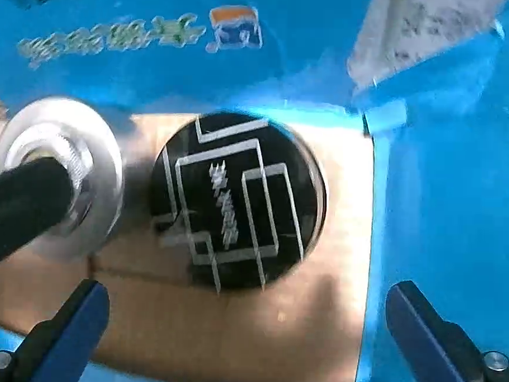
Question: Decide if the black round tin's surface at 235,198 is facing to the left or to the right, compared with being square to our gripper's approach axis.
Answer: left

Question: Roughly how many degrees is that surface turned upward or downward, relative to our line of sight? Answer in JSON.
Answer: {"direction": "down", "degrees": 6}

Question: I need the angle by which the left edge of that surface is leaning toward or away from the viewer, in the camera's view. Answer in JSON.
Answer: {"direction": "away", "degrees": 12}

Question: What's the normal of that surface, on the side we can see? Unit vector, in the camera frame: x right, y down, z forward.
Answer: [-0.16, 0.08, -0.98]

